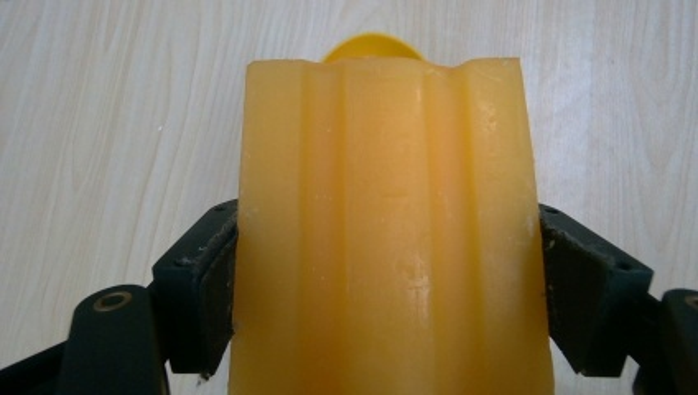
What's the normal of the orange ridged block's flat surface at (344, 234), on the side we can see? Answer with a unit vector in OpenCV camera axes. x=-0.15, y=-0.15, z=-0.98
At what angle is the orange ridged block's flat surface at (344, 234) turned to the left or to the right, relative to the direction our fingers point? left by 9 deg
